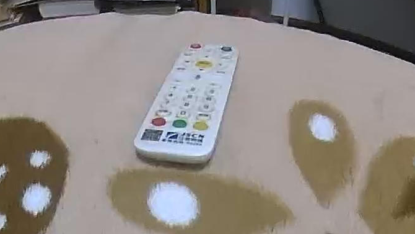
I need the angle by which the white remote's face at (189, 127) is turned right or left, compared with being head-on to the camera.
4 degrees left
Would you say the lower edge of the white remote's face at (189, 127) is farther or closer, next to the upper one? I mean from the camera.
Closer
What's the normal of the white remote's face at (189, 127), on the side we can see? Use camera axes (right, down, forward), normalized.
[0.00, -0.82, -0.57]
